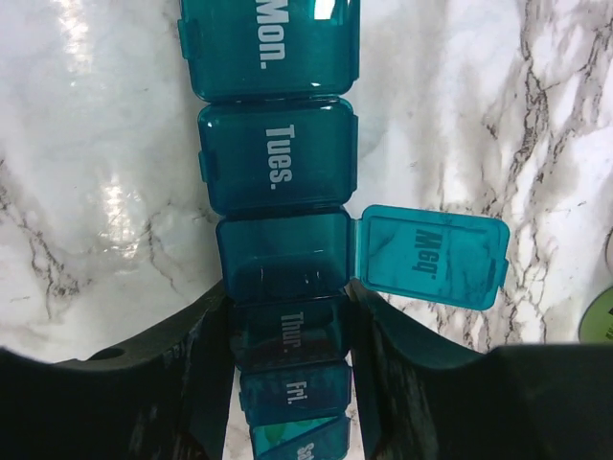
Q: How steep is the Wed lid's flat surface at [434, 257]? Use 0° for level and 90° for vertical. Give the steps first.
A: Normal (right, down, forward): [-0.38, 0.39, -0.84]
Up: [0.21, 0.35, -0.91]
Result: 35°.
